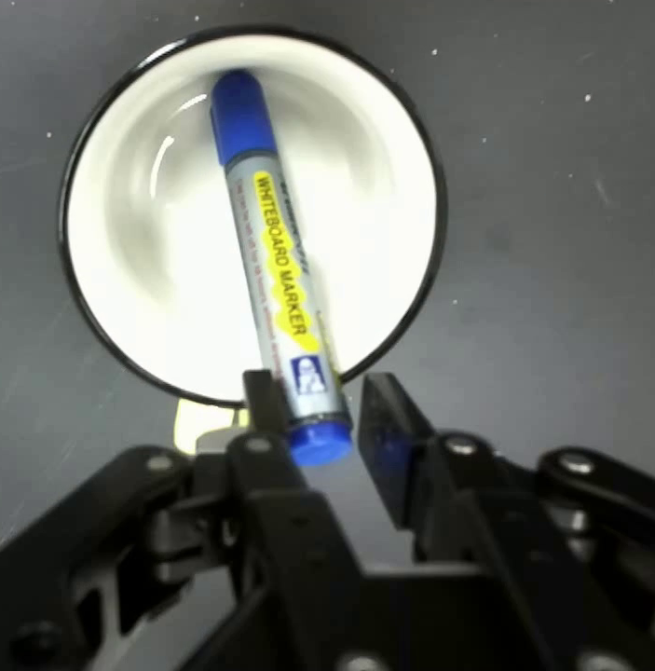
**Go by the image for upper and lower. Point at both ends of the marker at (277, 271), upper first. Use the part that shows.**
(226, 73) and (327, 461)

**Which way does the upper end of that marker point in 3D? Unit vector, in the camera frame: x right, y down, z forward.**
(-0.25, -0.87, 0.42)

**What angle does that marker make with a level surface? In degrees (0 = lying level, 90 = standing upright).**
46 deg.

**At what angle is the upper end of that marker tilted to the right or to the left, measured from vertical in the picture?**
15 deg to the left.

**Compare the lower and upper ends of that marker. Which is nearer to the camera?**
The lower end.

